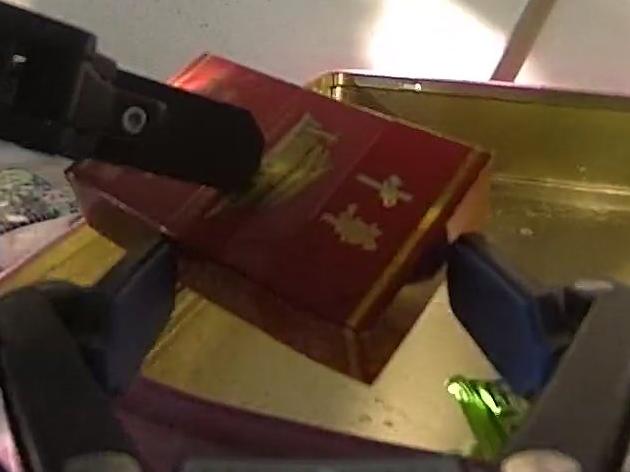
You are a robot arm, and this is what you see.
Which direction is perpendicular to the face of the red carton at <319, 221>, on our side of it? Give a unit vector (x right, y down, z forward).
x=-0.11, y=-0.55, z=-0.82
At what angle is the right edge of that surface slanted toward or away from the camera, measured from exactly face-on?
8° toward
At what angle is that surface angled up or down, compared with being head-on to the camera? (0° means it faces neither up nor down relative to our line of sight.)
35° up
